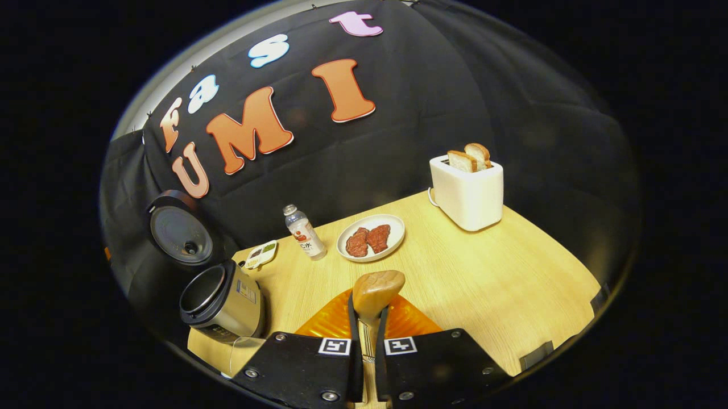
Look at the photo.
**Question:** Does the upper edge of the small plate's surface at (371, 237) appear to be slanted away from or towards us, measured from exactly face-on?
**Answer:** away from us

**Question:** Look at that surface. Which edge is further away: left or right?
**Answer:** the left edge

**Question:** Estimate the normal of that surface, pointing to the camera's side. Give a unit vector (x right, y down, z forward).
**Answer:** [-0.36, -0.83, -0.42]

